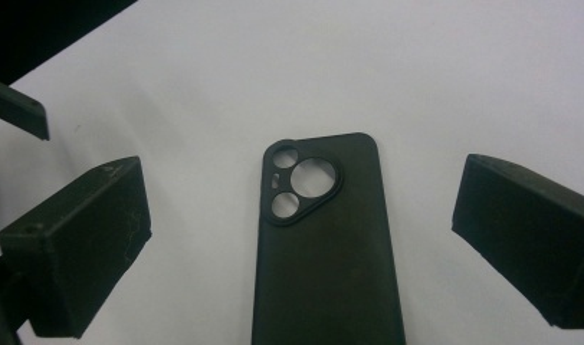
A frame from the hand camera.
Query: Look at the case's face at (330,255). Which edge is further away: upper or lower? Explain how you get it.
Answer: Normal (right, down, forward): (-0.21, -0.49, -0.85)
Result: Upper
